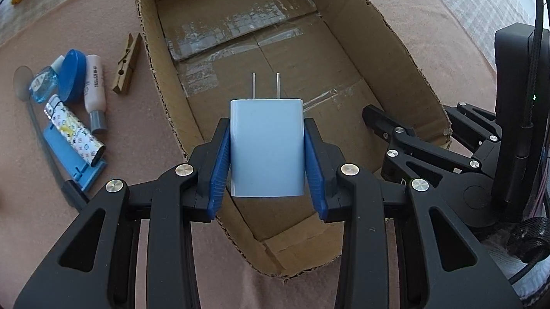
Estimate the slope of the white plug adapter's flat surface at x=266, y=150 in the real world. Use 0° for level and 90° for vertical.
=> 13 deg
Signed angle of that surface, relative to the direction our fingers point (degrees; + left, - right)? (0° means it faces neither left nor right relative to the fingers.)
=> 0
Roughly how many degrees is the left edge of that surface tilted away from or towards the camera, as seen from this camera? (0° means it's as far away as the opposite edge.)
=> 1 deg towards the camera
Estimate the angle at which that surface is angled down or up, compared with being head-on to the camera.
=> 3 deg down
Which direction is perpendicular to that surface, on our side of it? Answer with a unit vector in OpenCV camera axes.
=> x=0.05, y=0.08, z=-1.00
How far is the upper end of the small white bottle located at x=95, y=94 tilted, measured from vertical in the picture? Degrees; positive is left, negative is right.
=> 3
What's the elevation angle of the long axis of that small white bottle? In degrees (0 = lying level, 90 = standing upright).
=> 4 deg
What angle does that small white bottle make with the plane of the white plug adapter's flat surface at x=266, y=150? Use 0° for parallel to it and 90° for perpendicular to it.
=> 4 deg
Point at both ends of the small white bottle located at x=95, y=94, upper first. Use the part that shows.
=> x=94, y=54 and x=99, y=134
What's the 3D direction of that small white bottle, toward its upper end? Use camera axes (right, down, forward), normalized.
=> x=-0.32, y=-0.95, z=-0.02
